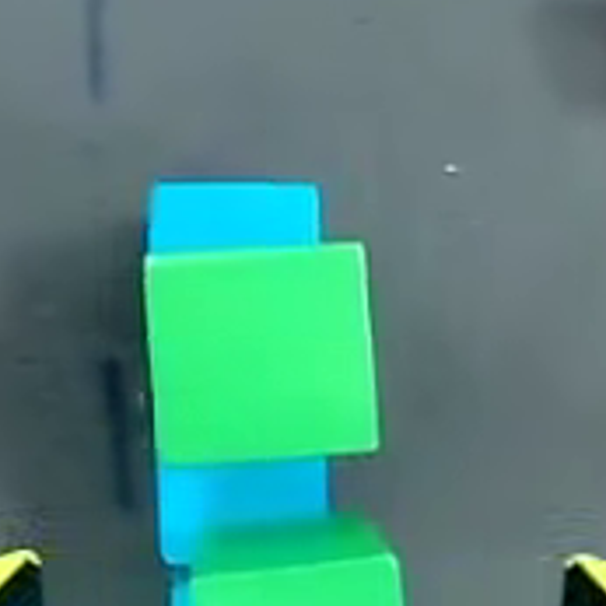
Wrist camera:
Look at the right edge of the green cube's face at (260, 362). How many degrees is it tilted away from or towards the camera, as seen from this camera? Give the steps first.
Normal (right, down, forward): x=0.11, y=-0.05, z=-0.99
Result: Away by 3 degrees
